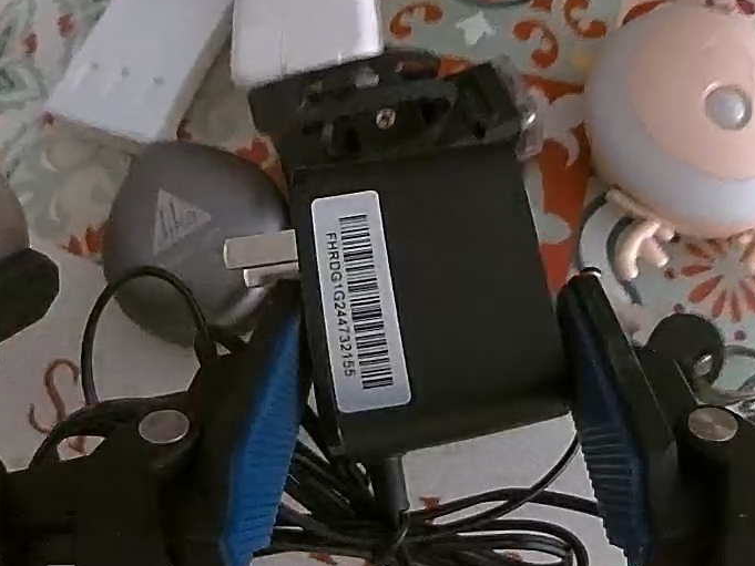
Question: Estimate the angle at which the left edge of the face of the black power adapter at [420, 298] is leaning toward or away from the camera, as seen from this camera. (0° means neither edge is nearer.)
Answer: away from the camera by 1°

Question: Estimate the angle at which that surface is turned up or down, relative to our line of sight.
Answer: up by 12°

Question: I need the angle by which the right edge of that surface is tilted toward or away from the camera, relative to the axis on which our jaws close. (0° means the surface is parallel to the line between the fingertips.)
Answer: 0°

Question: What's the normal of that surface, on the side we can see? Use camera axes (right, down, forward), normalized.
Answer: [-0.08, -0.23, -0.97]

